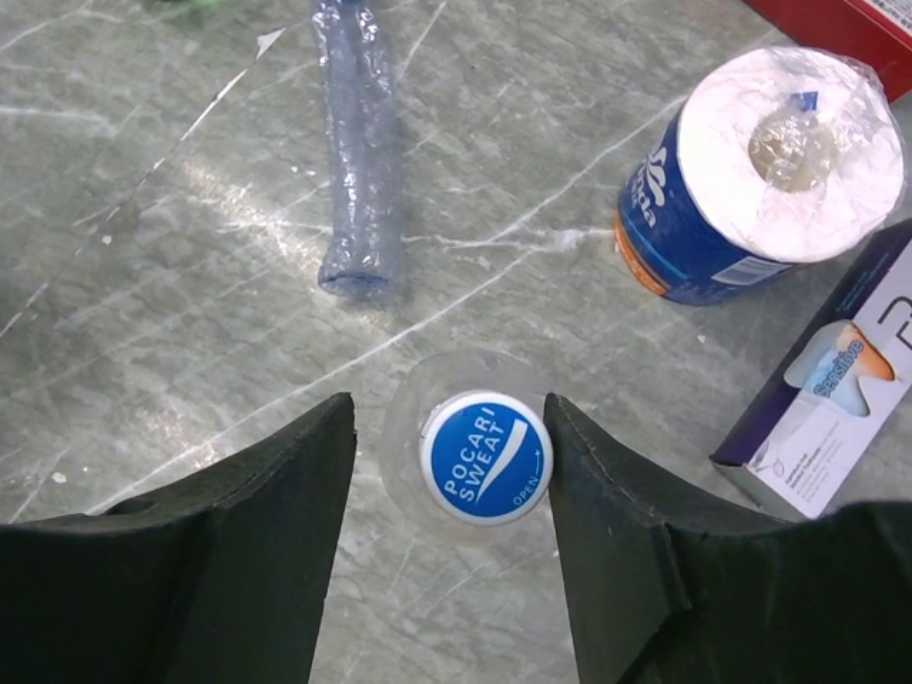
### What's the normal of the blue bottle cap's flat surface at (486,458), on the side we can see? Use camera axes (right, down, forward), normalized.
x=-0.27, y=-0.14, z=-0.95

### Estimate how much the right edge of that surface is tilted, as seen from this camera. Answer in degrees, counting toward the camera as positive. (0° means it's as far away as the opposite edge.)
13

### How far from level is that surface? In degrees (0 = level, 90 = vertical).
16°

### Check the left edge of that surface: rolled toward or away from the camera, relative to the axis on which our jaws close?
away from the camera

